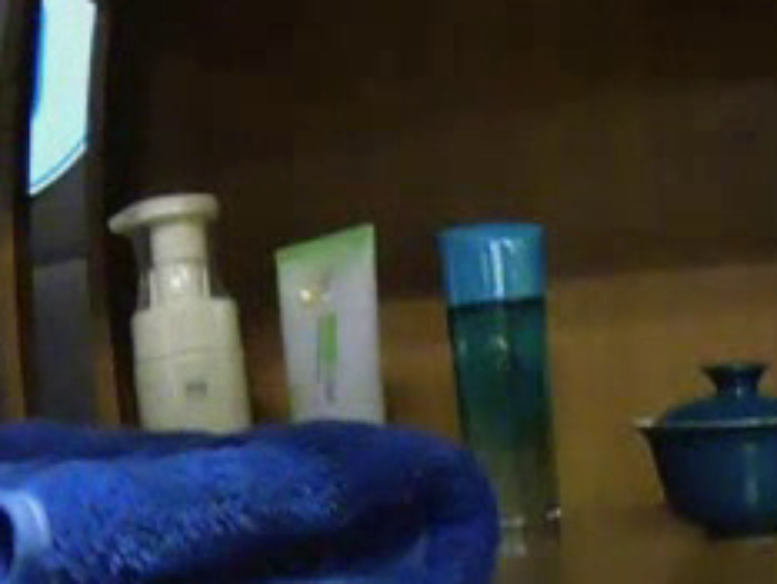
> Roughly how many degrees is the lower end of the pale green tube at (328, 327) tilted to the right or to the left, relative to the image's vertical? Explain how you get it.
Ends: lower (338, 427); upper (321, 228)
Result: 5 degrees right
